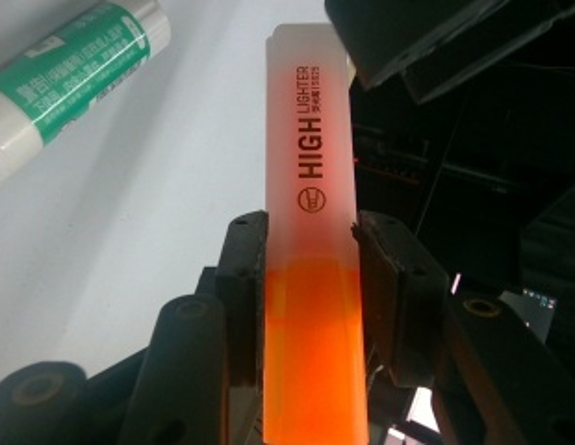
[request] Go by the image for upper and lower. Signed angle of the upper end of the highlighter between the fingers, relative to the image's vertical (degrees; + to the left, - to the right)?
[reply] 3
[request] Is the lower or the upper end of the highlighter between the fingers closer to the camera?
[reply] Lower
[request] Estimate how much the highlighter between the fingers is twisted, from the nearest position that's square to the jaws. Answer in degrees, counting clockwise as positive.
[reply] -2
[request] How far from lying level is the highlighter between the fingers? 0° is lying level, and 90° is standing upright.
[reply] 25°
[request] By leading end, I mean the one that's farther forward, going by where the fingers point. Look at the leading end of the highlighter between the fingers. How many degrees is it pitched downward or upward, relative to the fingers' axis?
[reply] Up by 57°
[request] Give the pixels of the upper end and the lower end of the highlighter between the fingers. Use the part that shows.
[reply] (300, 23) and (319, 444)
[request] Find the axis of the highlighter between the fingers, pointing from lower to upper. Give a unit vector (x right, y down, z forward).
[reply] x=-0.03, y=-0.97, z=0.25
